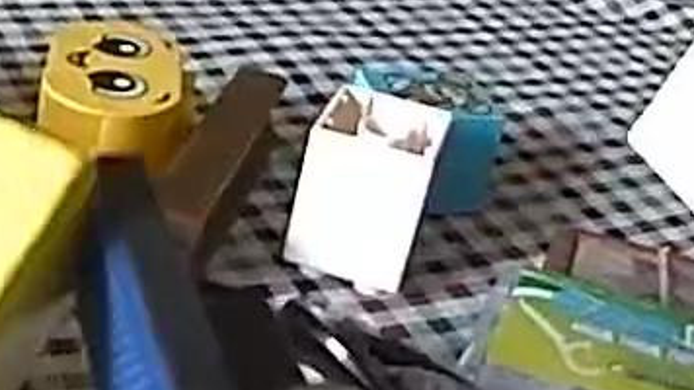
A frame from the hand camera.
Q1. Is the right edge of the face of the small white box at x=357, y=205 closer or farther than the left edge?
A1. Closer

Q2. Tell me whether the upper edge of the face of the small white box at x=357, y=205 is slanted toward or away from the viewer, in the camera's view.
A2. Toward

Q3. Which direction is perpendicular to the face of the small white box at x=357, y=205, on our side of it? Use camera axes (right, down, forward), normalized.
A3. [-0.25, 0.43, -0.87]

